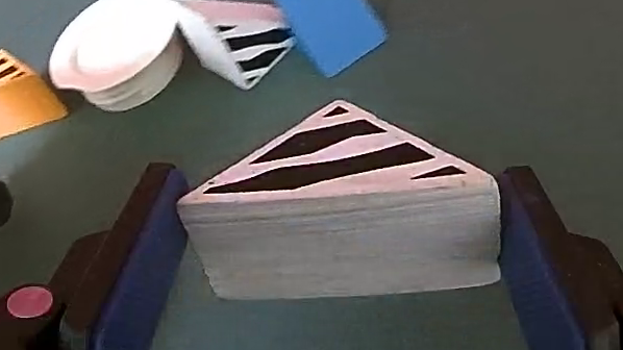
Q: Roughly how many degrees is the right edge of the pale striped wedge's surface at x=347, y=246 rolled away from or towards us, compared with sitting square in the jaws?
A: towards us by 3°
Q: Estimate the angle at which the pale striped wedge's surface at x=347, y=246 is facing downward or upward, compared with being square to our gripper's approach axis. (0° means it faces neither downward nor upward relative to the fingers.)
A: downward by 8°
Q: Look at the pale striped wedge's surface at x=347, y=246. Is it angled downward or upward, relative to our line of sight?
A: downward
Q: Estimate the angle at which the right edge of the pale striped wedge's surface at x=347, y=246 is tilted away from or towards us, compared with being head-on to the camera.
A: towards us by 3°
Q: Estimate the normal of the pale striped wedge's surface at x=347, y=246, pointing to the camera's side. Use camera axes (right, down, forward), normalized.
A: x=-0.08, y=0.60, z=-0.79
